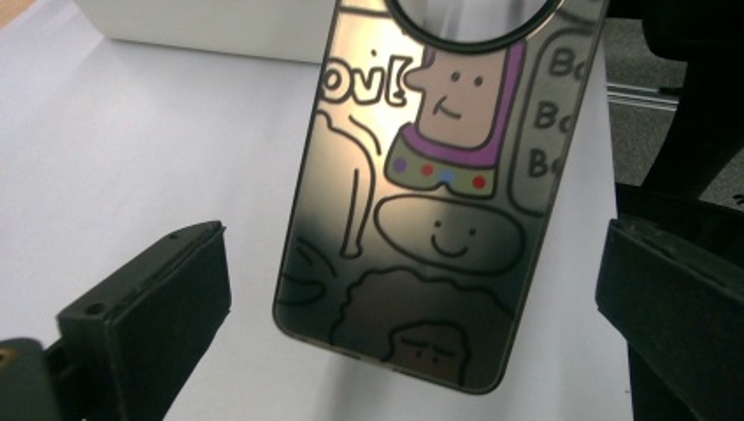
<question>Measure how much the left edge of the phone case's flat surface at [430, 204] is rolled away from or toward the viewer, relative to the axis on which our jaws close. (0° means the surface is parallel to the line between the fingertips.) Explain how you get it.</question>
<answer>Normal (right, down, forward): [-0.20, 0.07, -0.98]
Line between the fingertips: [1.00, 0.00, 0.00]
Result: away by 11°</answer>
